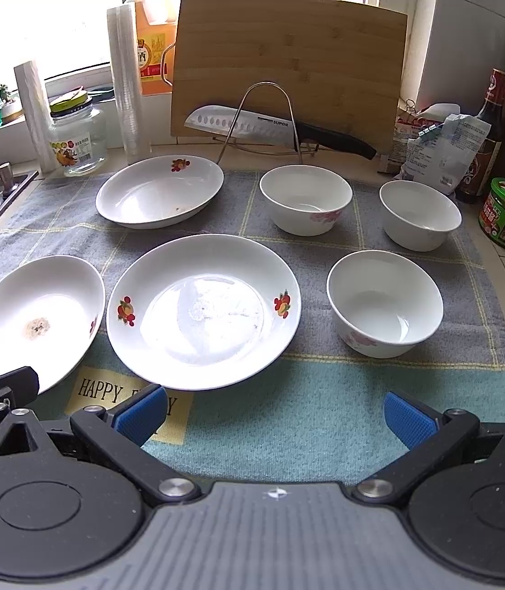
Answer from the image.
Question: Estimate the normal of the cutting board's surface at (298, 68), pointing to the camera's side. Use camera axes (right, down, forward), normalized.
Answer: (-0.12, 0.50, -0.86)

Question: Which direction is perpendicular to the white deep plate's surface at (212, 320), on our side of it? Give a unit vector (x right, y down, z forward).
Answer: (-0.03, -0.65, -0.76)

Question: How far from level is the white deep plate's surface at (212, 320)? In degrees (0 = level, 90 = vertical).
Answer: 1°.

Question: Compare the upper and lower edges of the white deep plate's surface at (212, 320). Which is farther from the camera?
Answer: The upper edge.

